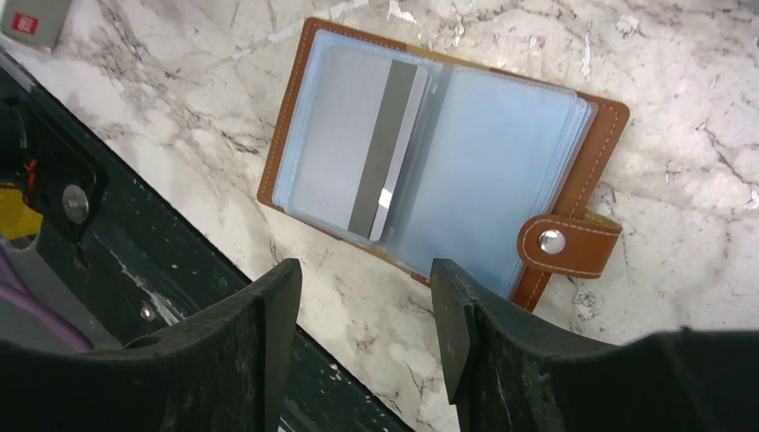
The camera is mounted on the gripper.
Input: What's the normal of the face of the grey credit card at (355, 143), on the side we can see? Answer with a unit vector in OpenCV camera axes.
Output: [-0.39, 0.11, -0.92]
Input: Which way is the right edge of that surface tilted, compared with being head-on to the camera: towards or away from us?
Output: Towards
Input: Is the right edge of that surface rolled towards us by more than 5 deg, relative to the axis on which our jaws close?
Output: Yes
